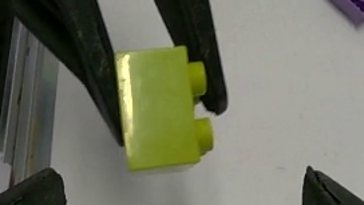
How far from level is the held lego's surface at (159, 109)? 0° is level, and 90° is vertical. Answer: 26°.
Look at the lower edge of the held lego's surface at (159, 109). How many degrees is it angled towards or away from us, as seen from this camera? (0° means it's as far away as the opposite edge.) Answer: Towards us by 11°.
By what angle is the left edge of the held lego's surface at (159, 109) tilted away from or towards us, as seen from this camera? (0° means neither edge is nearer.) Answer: Towards us by 1°.
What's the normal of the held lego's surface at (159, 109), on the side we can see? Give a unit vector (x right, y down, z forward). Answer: x=0.05, y=-0.21, z=-0.98
